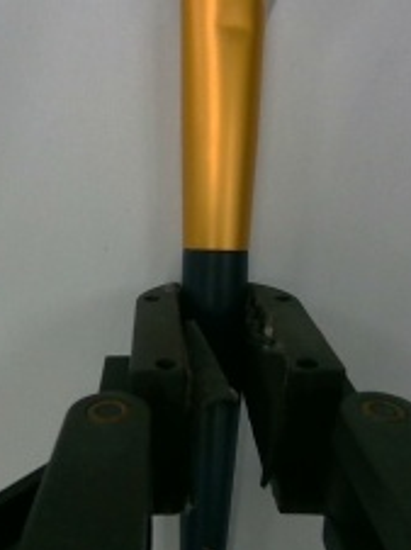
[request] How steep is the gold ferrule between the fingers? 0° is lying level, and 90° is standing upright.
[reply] 5°.
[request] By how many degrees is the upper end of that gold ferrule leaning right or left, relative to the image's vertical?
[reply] Right by 2°.
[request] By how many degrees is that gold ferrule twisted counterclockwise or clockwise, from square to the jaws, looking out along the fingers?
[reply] Clockwise by 1°.
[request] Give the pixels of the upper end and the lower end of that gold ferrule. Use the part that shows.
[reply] (x=222, y=1) and (x=214, y=248)
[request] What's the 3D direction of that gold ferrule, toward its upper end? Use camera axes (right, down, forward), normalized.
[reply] [0.03, -0.98, -0.19]
